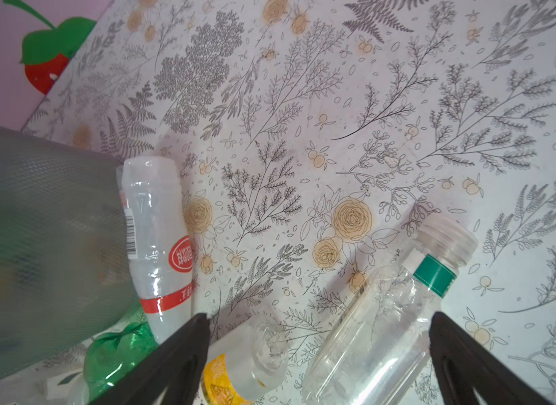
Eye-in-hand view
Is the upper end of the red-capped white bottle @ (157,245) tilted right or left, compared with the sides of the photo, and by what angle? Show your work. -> Ends: upper (144,156); lower (172,339)
Result: 9° left
